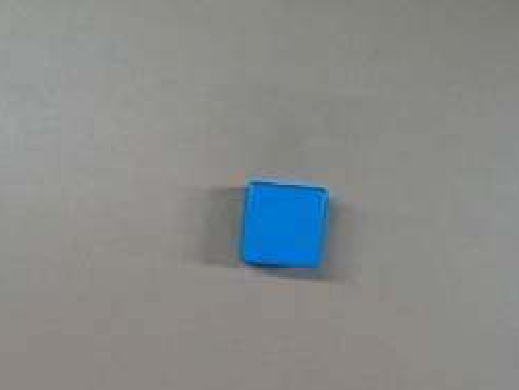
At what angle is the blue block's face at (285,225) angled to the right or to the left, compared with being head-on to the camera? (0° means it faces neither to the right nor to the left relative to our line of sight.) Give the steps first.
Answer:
Normal (right, down, forward): (0.05, -0.04, -1.00)
Result: To the right by 4 degrees.
